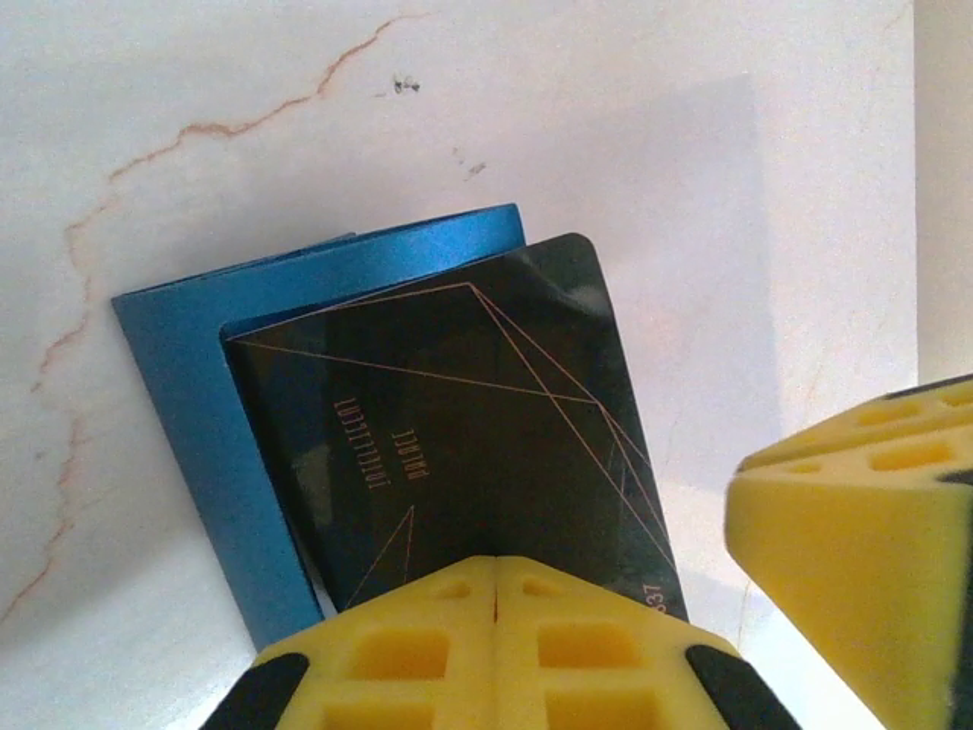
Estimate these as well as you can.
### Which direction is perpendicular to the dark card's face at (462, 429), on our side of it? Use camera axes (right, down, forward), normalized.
x=0.08, y=0.27, z=-0.96

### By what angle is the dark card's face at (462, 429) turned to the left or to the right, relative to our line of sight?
to the right by 3°

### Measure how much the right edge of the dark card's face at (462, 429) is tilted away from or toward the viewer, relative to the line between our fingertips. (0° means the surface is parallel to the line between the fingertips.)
away from the viewer by 6°

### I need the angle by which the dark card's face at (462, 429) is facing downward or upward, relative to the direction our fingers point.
upward by 10°

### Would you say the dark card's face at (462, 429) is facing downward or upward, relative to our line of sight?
downward

